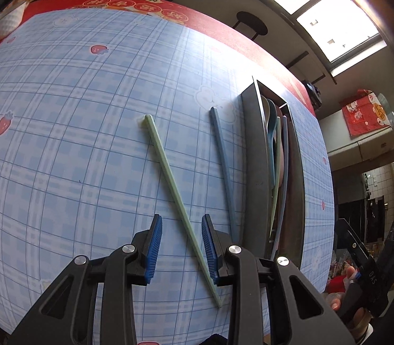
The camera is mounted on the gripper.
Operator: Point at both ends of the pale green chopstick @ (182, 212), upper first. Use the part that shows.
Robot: (147, 114) and (220, 307)
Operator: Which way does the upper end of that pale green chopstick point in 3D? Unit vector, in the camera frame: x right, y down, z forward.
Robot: [-0.35, -0.93, 0.06]
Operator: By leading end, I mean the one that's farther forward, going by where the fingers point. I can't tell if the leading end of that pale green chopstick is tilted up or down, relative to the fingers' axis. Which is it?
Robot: Up
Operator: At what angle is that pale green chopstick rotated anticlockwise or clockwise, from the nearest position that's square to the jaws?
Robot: Anticlockwise by 22 deg
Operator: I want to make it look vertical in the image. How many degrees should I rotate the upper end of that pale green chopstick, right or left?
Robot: Turn it right by 21 deg
